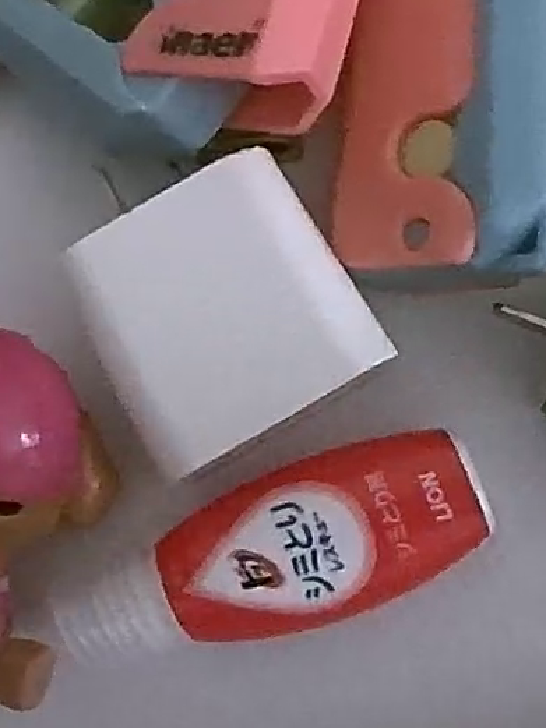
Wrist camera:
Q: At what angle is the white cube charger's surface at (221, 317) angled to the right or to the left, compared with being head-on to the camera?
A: 8 degrees to the left
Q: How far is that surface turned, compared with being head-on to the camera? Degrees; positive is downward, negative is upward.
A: -9
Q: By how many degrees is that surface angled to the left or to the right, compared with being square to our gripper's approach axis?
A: 8 degrees to the left
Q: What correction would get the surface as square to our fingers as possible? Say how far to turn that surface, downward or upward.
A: turn it 36 degrees downward
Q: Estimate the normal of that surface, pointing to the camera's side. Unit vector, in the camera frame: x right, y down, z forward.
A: x=-0.08, y=-0.10, z=-0.99
